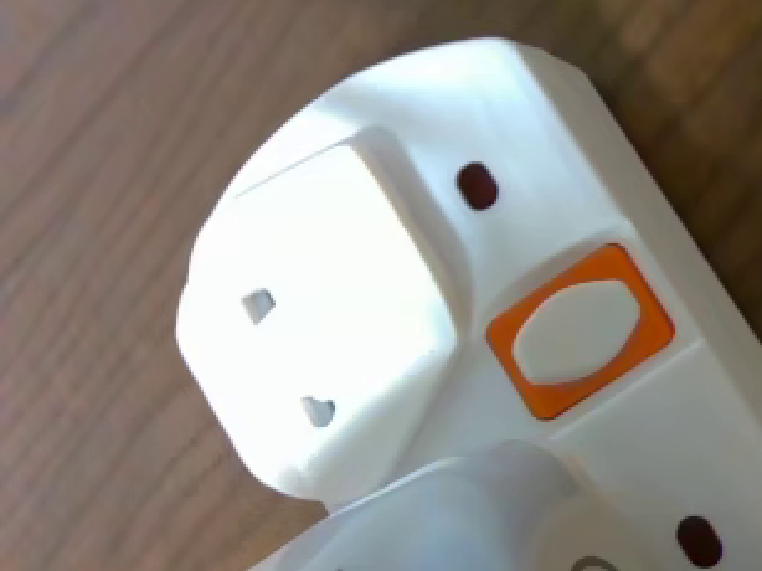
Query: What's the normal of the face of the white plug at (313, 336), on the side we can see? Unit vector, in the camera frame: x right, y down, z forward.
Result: x=-0.72, y=0.04, z=-0.69
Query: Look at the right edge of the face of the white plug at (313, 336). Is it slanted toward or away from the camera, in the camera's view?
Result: Toward
